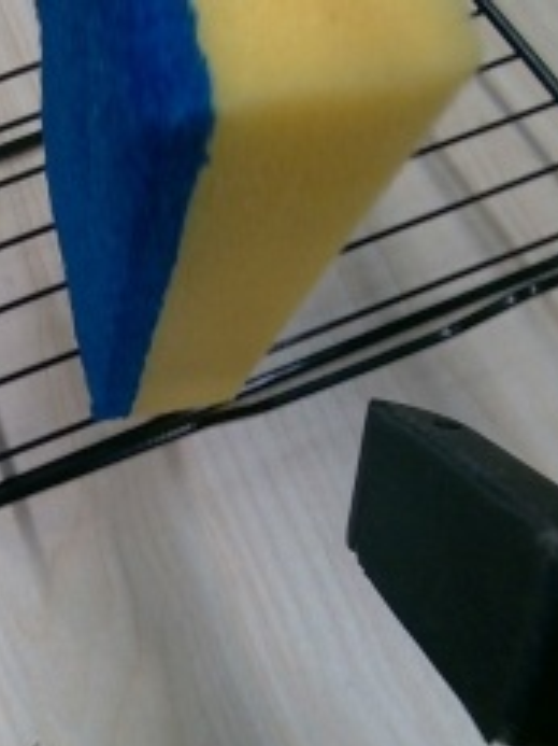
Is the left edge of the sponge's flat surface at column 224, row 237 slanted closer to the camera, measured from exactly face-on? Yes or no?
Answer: Yes.
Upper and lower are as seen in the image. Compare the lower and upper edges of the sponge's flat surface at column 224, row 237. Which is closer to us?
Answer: The upper edge.
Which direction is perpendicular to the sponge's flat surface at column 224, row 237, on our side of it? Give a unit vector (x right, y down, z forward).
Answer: (0.24, 0.93, -0.29)
